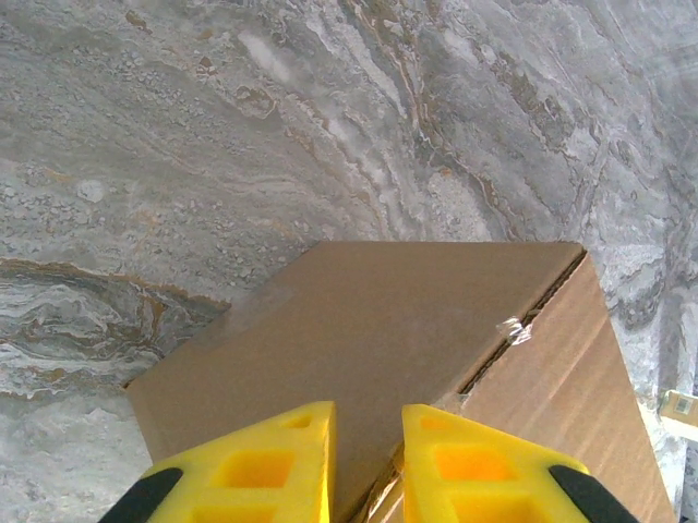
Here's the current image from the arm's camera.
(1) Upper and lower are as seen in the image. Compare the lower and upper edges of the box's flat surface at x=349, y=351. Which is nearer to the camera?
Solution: Lower
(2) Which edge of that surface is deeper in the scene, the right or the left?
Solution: Left
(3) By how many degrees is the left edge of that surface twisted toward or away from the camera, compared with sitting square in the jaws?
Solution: 27° away
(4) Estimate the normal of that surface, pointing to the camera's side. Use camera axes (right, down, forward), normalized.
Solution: (-0.47, -0.82, -0.33)
